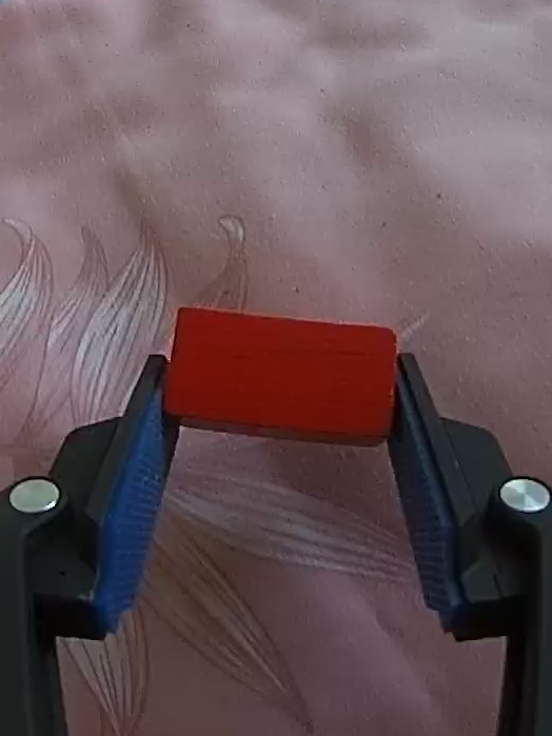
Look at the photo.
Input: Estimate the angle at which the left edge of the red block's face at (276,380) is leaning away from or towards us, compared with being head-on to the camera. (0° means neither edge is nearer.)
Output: away by 1 degree
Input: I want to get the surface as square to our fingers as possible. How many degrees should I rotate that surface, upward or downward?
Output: turn it down by 41 degrees
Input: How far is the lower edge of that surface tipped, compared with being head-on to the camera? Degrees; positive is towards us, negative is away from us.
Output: 11
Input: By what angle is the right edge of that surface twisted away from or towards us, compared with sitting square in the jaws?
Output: towards by 1 degree
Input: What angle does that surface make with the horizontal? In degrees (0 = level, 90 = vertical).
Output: 11 degrees
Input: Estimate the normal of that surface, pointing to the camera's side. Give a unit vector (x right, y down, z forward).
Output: (-0.02, -0.21, -0.98)
